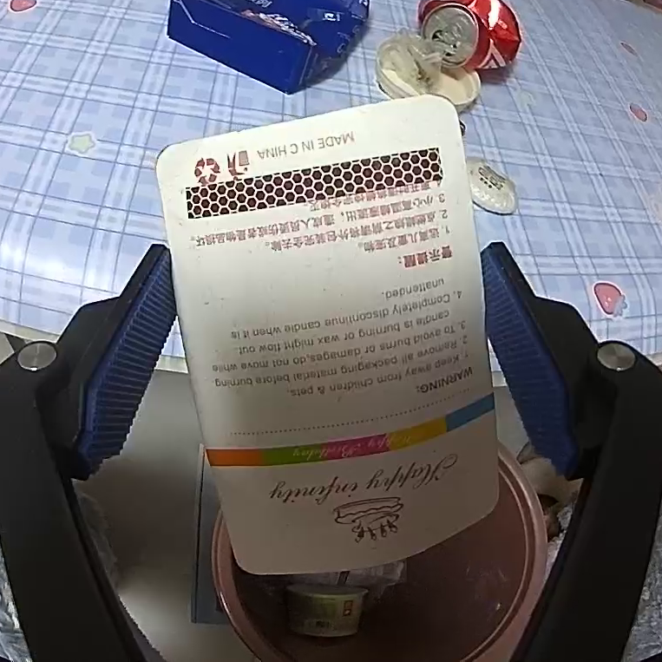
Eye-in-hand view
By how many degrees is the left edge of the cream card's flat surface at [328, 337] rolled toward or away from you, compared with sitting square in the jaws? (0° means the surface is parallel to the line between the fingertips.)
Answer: away from me by 5 deg
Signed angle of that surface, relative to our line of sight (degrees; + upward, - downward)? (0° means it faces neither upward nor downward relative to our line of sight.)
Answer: -11
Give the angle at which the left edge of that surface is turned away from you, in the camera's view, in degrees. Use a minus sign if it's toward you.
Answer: 4
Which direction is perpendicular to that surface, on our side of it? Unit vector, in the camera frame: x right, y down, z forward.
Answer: (-0.06, 0.19, -0.98)
